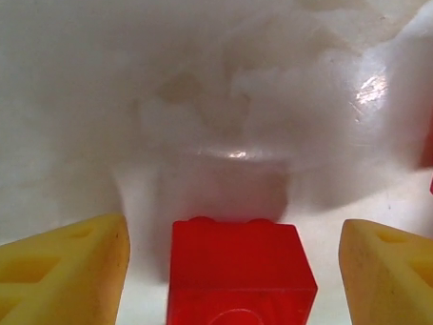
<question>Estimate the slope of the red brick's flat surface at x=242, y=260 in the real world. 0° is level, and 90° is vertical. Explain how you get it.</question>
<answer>Normal (right, down, forward): (0.05, -0.83, -0.55)
Up: (0.07, 0.55, -0.83)
Result: 90°.</answer>
